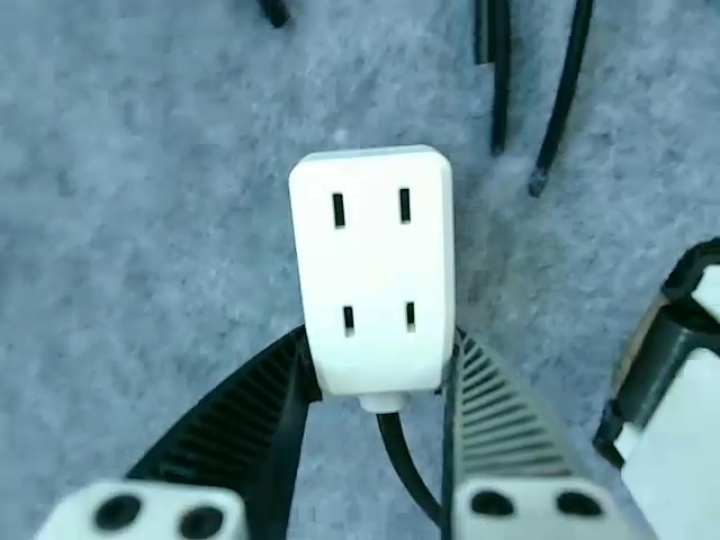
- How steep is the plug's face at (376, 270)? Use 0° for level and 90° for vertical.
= 8 degrees
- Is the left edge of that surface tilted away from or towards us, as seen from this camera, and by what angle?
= 1 degree away
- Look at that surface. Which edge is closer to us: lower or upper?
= upper
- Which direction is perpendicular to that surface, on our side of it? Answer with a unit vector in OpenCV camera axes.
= x=-0.05, y=0.33, z=-0.94
